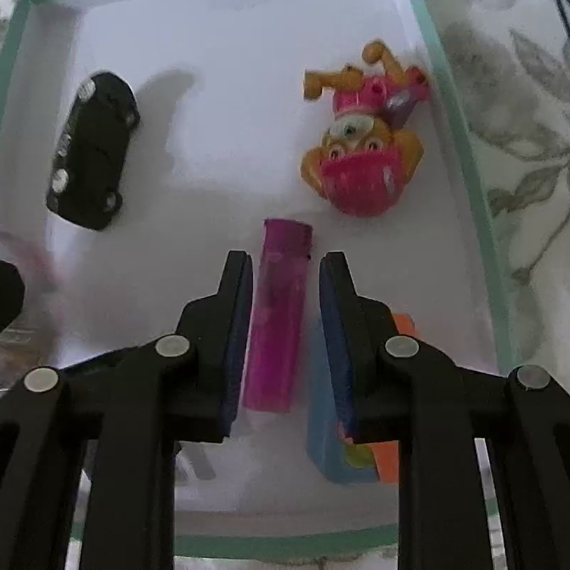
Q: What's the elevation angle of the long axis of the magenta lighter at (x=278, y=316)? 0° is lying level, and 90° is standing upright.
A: 1 degree
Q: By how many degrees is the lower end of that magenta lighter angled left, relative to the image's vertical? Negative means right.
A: 5
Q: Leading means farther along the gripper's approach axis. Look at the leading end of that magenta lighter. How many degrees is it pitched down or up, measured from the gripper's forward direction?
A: 53 degrees up
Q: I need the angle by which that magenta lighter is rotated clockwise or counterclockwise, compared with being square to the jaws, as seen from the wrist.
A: 7 degrees clockwise
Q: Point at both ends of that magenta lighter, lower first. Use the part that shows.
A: (x=268, y=412) and (x=287, y=219)
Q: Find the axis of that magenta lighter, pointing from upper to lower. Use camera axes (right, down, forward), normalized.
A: (-0.09, 0.99, -0.08)
